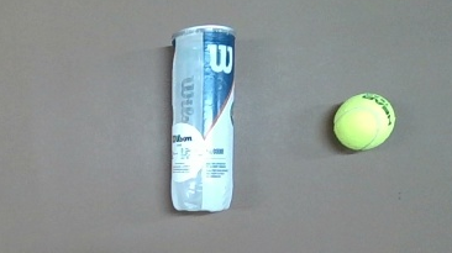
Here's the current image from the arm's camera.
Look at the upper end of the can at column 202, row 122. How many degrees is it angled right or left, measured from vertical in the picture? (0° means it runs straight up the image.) 1° left
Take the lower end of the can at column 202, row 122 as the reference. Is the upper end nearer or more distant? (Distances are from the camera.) More distant
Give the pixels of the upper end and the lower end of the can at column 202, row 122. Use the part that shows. column 201, row 26 and column 203, row 211
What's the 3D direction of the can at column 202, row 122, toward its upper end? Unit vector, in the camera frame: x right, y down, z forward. x=-0.03, y=-0.99, z=0.14
